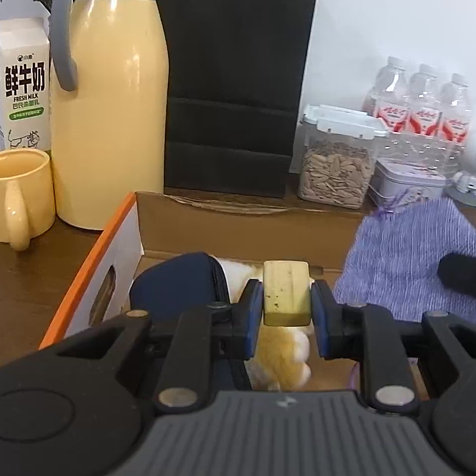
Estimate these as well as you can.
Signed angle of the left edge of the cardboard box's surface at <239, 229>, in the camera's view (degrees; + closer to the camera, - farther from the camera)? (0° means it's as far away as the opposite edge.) -1
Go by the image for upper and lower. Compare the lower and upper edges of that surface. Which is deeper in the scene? the lower edge
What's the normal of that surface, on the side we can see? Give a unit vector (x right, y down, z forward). x=-0.02, y=0.52, z=-0.85
